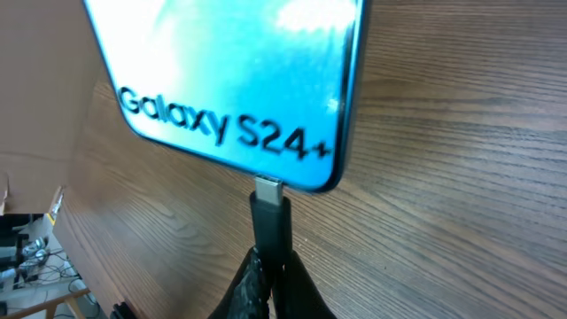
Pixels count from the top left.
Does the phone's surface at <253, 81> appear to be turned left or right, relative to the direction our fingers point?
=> Left
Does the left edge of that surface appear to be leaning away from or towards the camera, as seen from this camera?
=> Away
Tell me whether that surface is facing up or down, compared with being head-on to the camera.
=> Down
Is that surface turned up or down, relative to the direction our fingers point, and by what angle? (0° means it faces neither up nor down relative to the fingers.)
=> 3 deg down
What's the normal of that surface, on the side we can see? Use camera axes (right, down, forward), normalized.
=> (-0.45, 0.41, -0.80)
